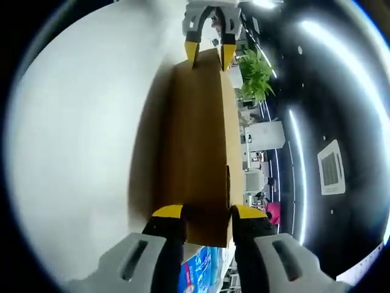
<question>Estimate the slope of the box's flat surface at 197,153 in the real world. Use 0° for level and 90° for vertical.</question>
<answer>89 deg</answer>
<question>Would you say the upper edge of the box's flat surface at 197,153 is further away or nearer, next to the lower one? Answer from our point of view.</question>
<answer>further away</answer>
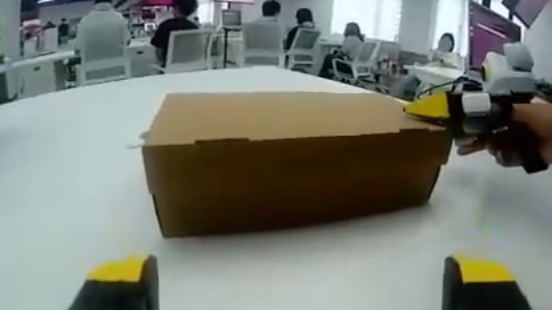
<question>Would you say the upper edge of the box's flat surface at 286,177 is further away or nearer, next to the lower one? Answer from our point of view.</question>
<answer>nearer</answer>
